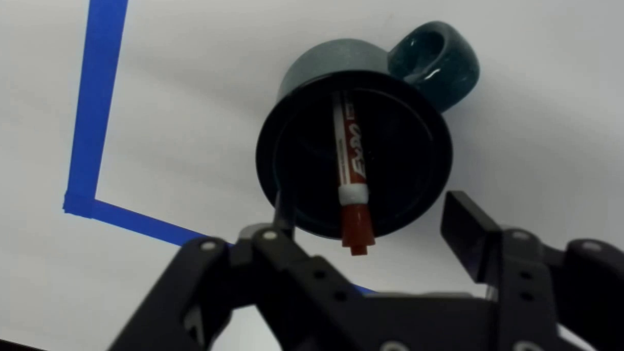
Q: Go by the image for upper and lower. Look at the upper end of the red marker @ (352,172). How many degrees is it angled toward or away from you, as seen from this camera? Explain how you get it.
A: Ends: upper (342,91); lower (361,254)
Axis, lower to upper (right, down, forward): x=-0.09, y=-0.97, z=0.23
Result: away from me by 14°
